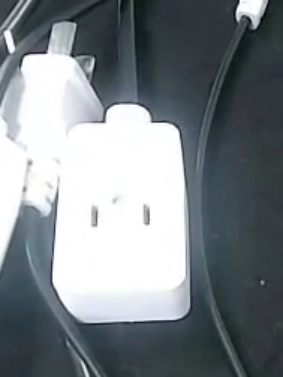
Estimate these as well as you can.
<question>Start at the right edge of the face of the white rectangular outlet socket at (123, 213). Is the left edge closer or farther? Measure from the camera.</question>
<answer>farther</answer>
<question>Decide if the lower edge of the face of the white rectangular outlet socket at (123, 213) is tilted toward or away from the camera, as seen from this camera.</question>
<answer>toward</answer>
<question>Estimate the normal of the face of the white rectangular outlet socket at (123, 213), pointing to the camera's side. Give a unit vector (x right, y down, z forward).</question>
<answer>(-0.12, -0.56, -0.82)</answer>
